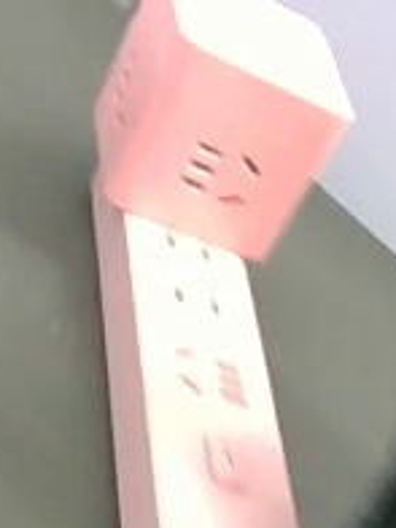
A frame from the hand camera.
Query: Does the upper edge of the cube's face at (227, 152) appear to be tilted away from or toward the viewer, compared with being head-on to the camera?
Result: Toward the viewer
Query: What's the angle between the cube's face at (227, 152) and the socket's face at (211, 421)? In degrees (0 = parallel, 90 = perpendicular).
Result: 89 deg
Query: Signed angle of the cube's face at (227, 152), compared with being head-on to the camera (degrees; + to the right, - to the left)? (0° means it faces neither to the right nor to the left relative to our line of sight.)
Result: 8
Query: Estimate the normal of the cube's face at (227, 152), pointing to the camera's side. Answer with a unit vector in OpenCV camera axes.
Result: (0.10, 0.60, -0.79)
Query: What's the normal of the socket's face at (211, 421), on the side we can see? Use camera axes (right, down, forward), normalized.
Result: (0.45, -0.74, -0.50)
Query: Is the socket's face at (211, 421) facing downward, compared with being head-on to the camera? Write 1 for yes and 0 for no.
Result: 0
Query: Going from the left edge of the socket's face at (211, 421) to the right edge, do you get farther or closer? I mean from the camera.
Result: Farther
